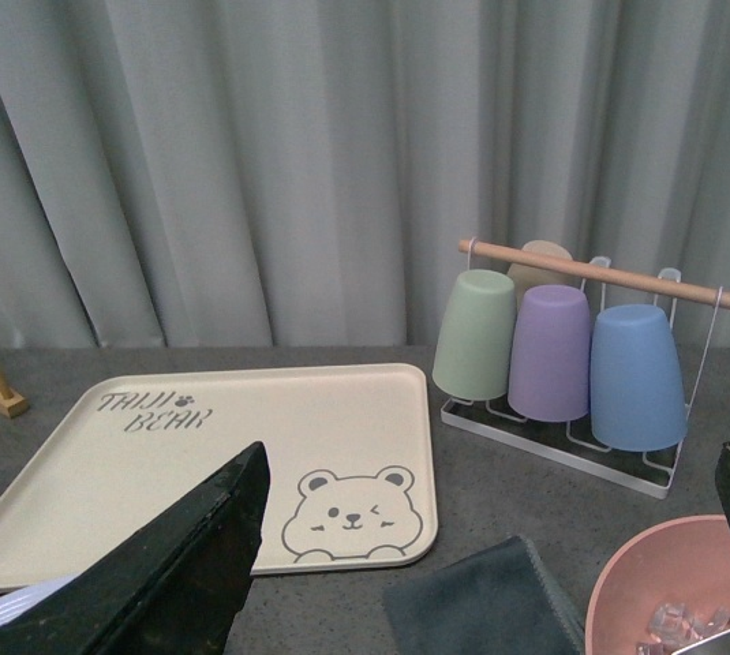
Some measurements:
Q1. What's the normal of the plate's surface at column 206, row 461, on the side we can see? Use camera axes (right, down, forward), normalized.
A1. [-0.09, -0.87, -0.48]

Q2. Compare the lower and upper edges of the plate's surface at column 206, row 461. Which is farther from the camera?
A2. upper

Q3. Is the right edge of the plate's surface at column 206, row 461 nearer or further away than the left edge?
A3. nearer

